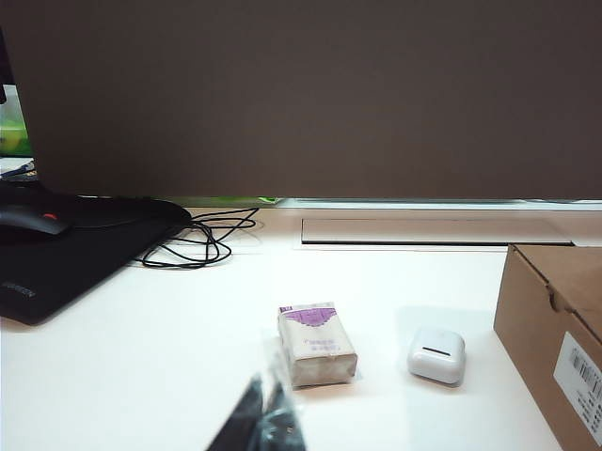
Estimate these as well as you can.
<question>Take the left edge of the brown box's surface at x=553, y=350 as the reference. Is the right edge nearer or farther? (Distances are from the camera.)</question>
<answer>nearer</answer>
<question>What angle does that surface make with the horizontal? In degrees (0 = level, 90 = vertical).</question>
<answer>90°</answer>
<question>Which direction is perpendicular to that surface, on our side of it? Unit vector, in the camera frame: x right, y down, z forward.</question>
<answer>[-1.00, -0.02, 0.05]</answer>
